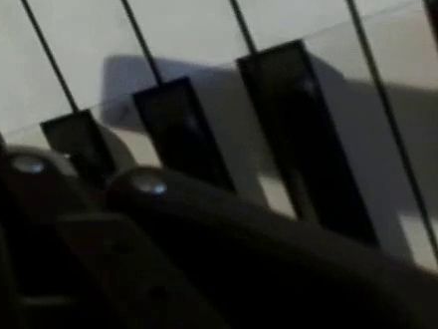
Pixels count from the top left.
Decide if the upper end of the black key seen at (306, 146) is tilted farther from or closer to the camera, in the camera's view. Closer to the camera
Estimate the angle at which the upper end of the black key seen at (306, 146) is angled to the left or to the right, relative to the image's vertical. 22° to the left
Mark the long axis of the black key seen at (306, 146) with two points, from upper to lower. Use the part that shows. (267, 49) and (349, 249)
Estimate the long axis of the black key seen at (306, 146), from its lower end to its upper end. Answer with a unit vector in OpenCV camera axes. x=-0.29, y=-0.81, z=-0.51
